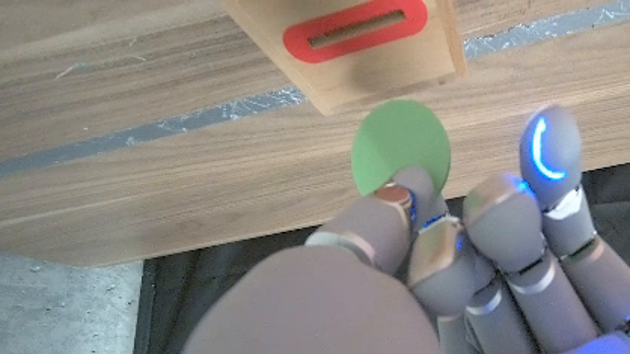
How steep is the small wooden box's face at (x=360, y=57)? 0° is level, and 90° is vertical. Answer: 1 deg.
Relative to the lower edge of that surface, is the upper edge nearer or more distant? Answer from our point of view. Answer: Nearer.
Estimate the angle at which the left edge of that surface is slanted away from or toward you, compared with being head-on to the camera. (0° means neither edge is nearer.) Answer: 2 deg toward me.
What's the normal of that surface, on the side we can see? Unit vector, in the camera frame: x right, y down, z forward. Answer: x=0.01, y=0.89, z=-0.45
